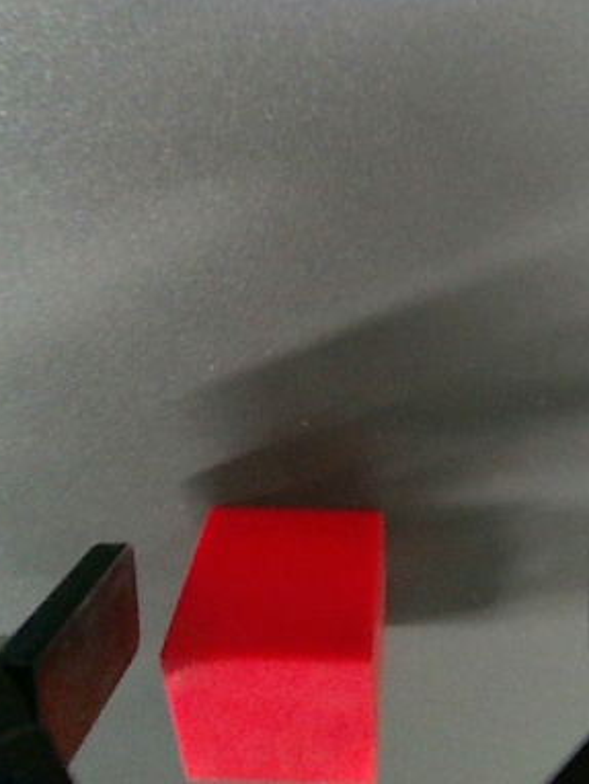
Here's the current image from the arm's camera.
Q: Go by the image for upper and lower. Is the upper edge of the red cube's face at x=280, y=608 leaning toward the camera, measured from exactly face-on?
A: Nope.
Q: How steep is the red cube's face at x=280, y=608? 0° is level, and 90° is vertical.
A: 88 degrees.
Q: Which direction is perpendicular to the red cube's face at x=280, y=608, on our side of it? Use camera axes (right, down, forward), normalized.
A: [-0.08, -0.79, -0.60]
